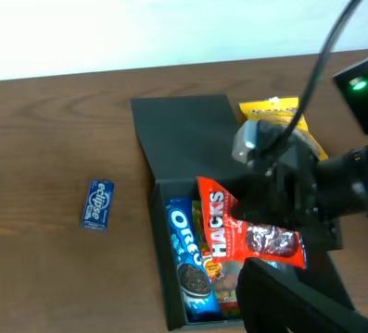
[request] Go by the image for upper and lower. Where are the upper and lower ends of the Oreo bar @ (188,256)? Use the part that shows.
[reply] (175,199) and (202,320)
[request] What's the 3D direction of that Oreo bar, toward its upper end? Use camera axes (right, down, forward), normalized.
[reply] (-0.20, -0.78, 0.60)
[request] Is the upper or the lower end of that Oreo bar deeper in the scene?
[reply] the upper end
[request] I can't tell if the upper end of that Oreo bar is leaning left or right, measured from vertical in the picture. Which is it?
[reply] left
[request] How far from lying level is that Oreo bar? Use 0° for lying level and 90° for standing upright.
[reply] 6 degrees
